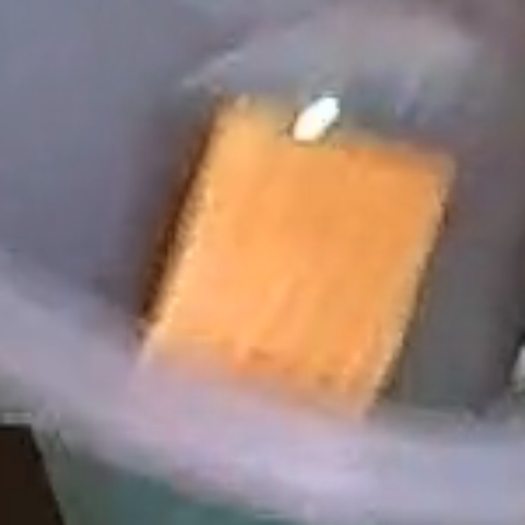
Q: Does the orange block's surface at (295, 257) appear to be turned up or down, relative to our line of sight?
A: Up.
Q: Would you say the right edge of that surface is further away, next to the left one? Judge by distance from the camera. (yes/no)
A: Yes.
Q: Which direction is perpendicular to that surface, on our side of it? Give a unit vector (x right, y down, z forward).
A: [0.29, -0.33, -0.90]
